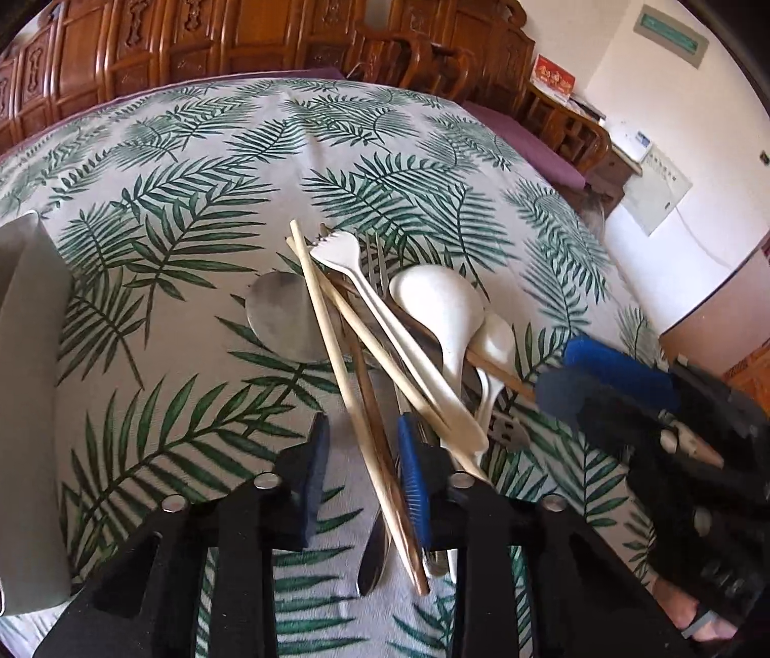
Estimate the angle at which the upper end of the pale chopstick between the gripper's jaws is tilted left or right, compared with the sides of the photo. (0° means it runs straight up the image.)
20 degrees left
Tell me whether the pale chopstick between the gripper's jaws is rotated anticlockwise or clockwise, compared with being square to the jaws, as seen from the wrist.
anticlockwise
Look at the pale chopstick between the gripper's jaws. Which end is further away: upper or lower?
upper
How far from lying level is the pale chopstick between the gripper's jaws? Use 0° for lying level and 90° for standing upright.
4 degrees
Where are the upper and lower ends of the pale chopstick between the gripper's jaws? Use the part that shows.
<292, 220> and <425, 594>
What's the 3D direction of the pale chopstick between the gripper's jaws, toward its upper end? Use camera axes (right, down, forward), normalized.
(-0.36, -0.87, 0.34)
